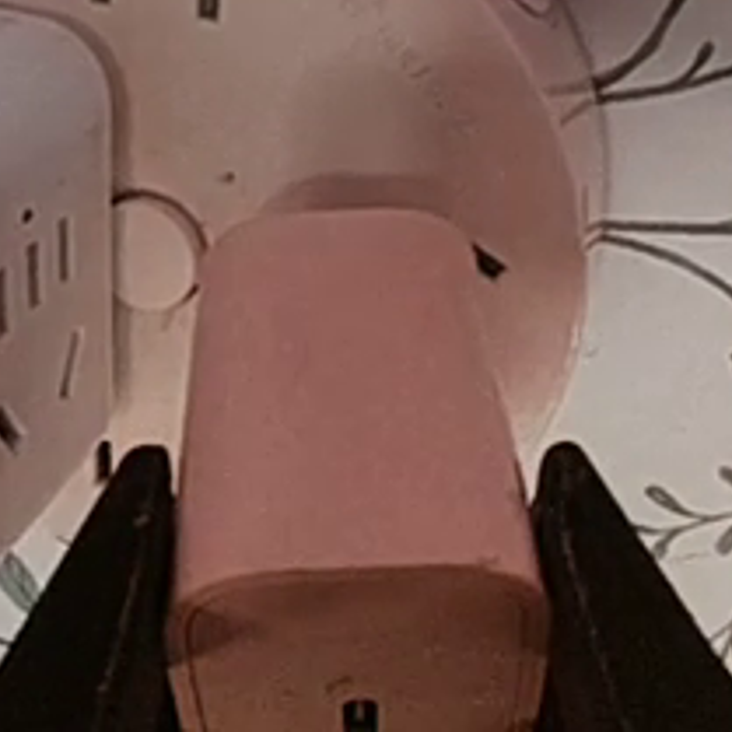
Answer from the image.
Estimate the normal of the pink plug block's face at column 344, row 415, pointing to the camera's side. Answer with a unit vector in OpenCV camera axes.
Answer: (0.02, -0.78, -0.63)
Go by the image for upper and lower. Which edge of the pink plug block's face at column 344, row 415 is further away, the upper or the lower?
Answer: the upper edge
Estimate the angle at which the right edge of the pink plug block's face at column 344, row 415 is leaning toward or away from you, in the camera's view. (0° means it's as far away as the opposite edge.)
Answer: 1 deg away from me
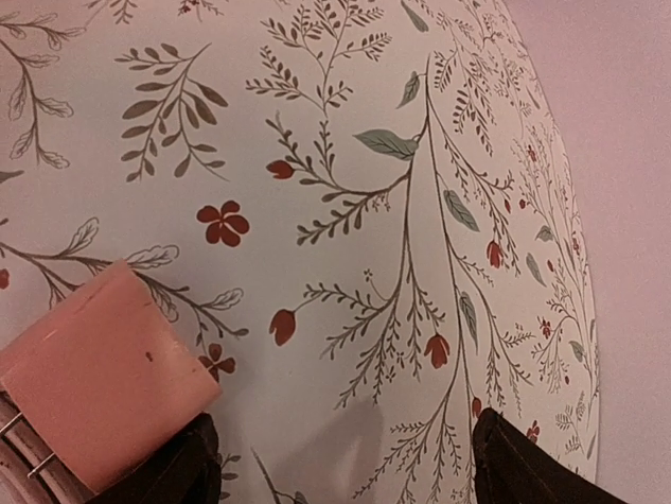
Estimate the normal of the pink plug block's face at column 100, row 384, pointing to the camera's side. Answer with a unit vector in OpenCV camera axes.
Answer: (0.52, -0.18, -0.83)
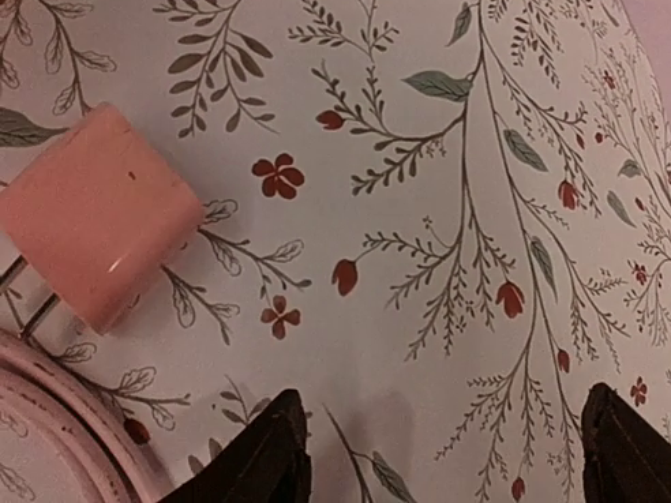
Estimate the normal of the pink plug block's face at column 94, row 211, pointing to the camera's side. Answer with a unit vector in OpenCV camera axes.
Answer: (0.41, -0.21, -0.89)
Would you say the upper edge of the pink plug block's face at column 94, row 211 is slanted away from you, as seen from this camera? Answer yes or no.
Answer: yes
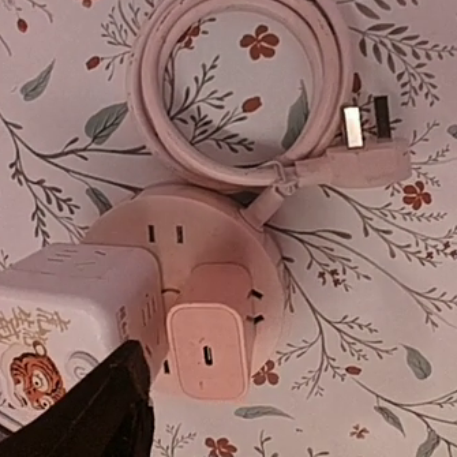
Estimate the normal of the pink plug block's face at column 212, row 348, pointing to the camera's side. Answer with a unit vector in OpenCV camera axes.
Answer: (-0.16, 0.31, -0.94)
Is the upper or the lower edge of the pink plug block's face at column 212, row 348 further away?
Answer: the lower edge
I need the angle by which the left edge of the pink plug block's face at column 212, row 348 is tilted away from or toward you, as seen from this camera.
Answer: 13 deg away from me
